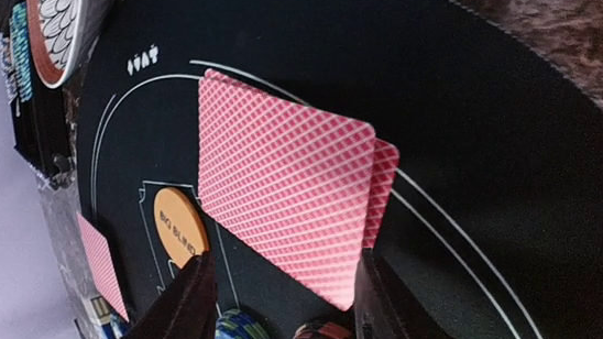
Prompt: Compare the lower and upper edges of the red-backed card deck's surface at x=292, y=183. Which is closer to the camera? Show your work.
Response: Normal (right, down, forward): (-0.66, 0.26, -0.71)
Result: upper

